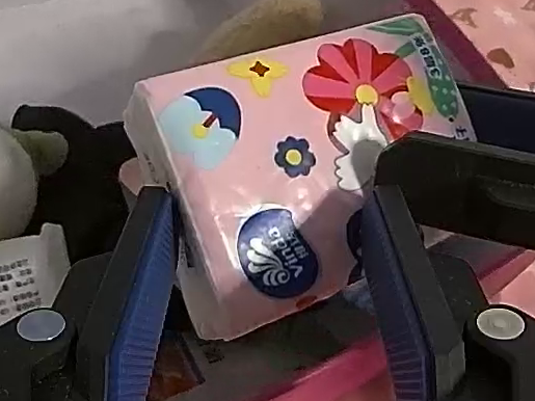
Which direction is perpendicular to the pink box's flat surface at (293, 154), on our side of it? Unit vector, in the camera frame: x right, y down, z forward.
[0.36, -0.23, -0.90]
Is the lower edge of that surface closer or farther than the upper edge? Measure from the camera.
closer
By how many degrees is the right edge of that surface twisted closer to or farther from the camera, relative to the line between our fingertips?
21 degrees farther from the camera
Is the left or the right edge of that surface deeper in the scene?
the right edge
